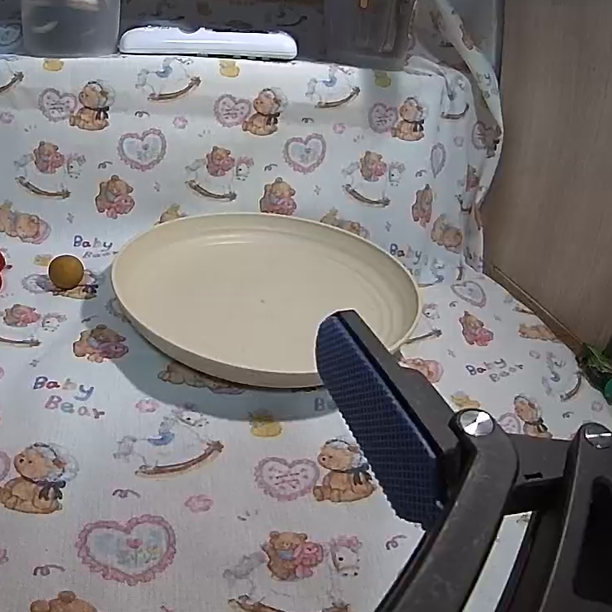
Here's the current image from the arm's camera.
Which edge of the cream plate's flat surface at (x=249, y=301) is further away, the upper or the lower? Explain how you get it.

Normal (right, down, forward): (0.20, -0.80, -0.57)
Result: upper

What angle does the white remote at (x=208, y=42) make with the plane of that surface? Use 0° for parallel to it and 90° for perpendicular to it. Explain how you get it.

Ends: right (x=297, y=47); left (x=119, y=39)
Axis, left to right (right, down, forward): (0.97, 0.05, 0.22)
Other normal: (0.20, -0.80, -0.57)
Result: 2 deg

